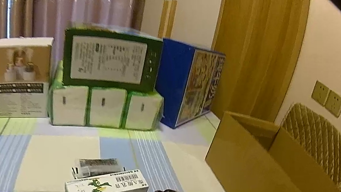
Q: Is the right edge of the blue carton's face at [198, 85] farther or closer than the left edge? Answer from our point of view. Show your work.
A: Normal (right, down, forward): (0.83, 0.35, -0.43)
Result: farther
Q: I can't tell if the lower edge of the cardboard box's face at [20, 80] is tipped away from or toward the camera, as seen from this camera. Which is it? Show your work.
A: Normal (right, down, forward): (0.35, 0.37, -0.86)
Result: away
